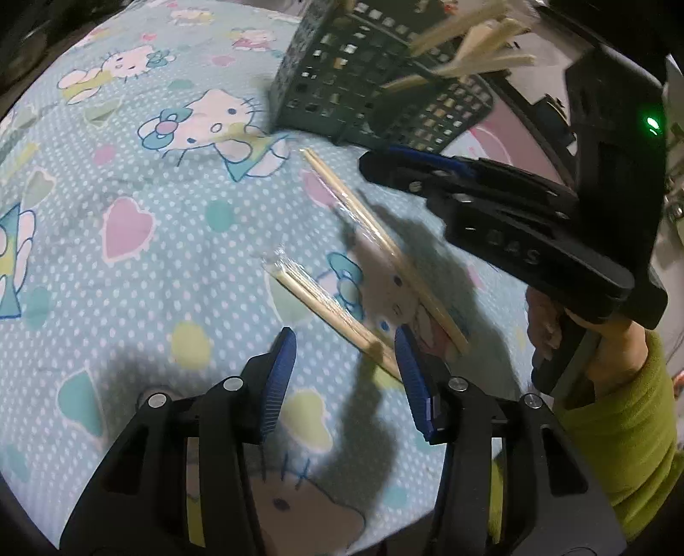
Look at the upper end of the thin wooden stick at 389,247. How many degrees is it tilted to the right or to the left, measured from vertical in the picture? to the left by 39°
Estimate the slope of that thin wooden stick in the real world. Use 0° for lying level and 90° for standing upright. 0°
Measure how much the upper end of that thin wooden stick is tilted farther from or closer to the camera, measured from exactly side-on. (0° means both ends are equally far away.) closer to the camera by 3°
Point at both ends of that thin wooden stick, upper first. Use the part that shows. 304,148 and 467,352
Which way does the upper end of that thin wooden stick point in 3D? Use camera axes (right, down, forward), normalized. [-0.63, -0.78, -0.01]
